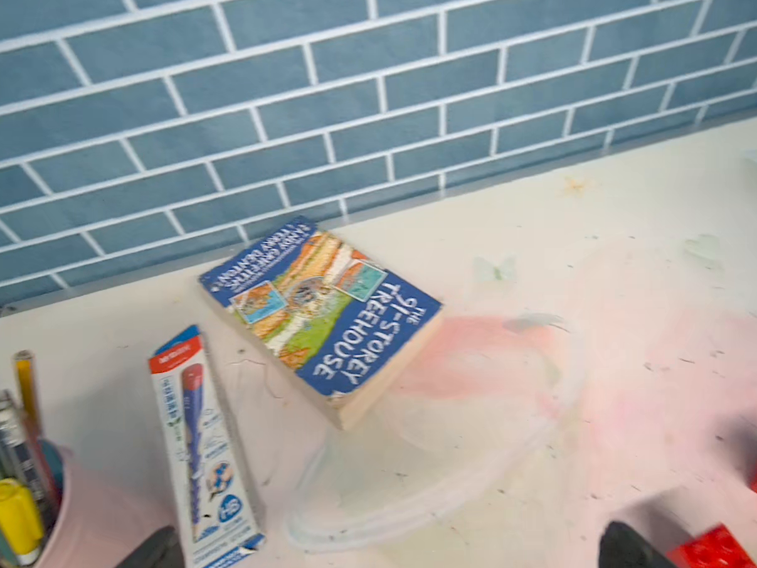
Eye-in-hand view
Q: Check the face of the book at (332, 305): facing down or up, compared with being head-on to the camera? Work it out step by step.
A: Normal (right, down, forward): x=-0.08, y=-0.68, z=-0.72
Result: Up.
